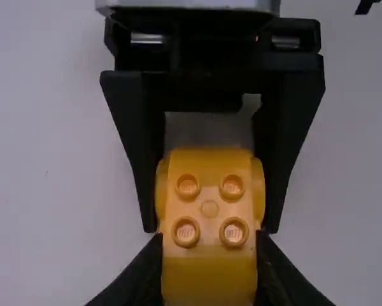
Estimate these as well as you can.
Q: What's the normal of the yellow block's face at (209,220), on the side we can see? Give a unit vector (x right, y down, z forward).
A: (-0.05, -0.49, -0.87)
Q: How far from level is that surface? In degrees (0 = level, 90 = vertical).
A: 2 degrees
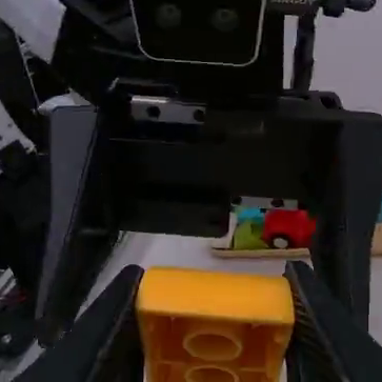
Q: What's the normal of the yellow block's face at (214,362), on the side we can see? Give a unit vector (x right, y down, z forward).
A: (-0.08, 0.61, -0.79)
